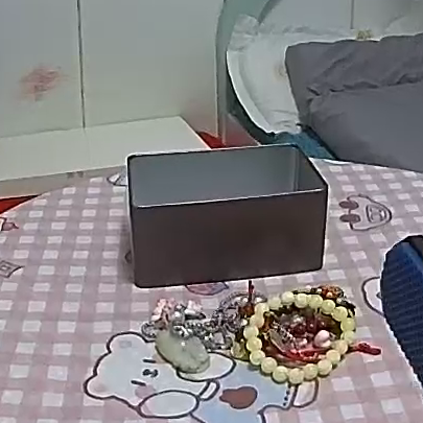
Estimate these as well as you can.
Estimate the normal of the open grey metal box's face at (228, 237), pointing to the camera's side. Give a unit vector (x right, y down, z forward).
[0.15, 0.44, -0.89]

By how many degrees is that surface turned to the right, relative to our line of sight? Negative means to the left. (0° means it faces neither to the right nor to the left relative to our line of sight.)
11

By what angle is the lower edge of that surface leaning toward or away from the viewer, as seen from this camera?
away by 29 degrees

